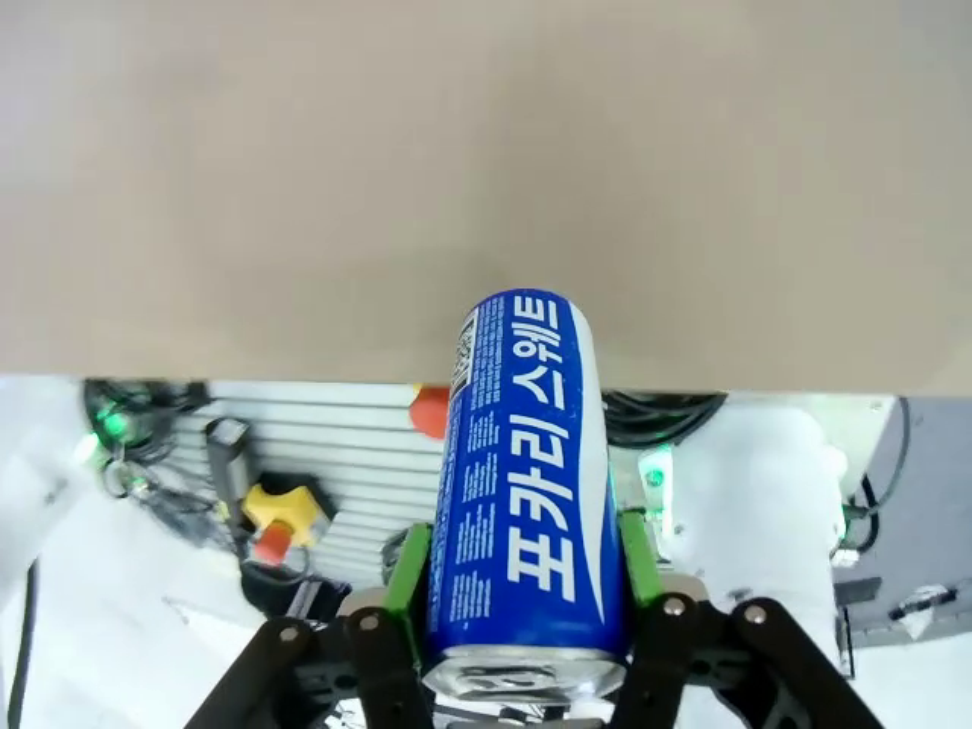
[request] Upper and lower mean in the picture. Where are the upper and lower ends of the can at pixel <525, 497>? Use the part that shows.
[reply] <521, 289> and <526, 705>
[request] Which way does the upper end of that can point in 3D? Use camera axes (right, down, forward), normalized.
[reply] (0.03, -0.74, 0.68)
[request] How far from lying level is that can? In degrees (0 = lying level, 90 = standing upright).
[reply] 79 degrees.
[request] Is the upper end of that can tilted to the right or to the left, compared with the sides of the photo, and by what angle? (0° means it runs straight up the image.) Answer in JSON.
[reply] {"direction": "left", "degrees": 1}
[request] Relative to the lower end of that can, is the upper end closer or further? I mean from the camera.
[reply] Further.
